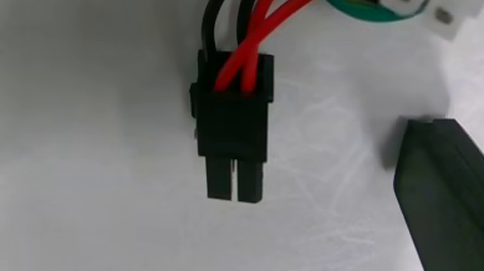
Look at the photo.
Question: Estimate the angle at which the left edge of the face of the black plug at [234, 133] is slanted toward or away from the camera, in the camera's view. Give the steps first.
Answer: Normal (right, down, forward): [0.01, 0.66, -0.75]
Result: 0 deg

